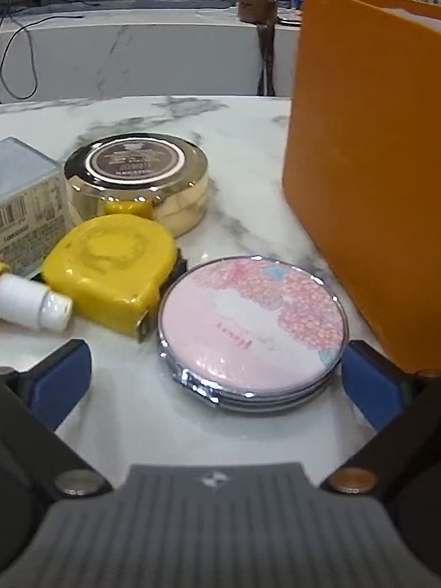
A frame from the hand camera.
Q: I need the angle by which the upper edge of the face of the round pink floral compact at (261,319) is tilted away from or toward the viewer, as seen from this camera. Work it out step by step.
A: Normal (right, down, forward): [0.01, -0.64, -0.77]
Result: 37 degrees away
